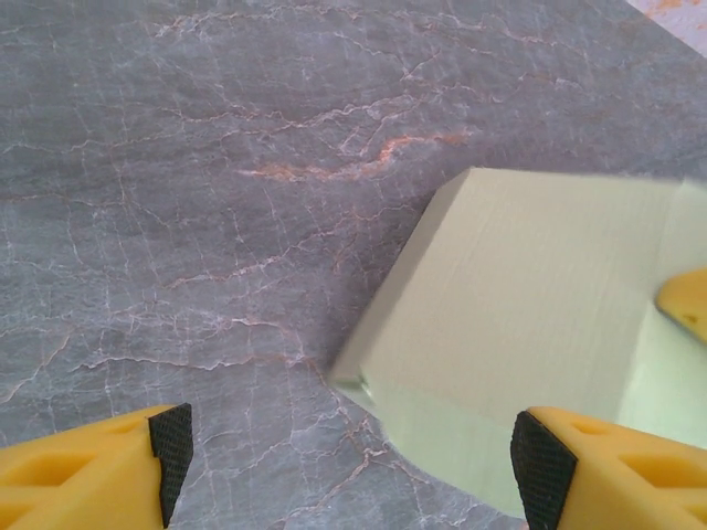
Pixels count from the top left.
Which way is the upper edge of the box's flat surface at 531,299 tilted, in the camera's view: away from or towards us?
Away
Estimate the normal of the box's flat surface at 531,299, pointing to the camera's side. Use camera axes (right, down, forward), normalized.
[-0.32, -0.61, -0.73]
